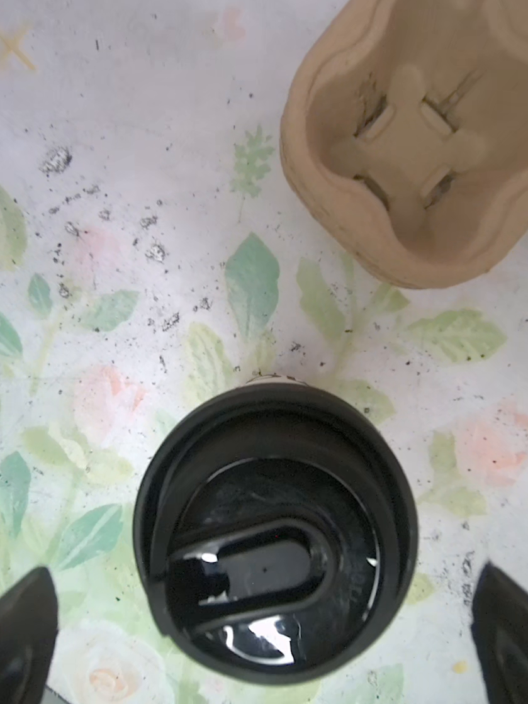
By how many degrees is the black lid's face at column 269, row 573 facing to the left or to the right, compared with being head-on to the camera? 2 degrees right.
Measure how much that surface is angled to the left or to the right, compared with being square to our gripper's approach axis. 0 degrees.
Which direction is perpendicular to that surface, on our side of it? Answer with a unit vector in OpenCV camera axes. x=0.01, y=0.06, z=-1.00
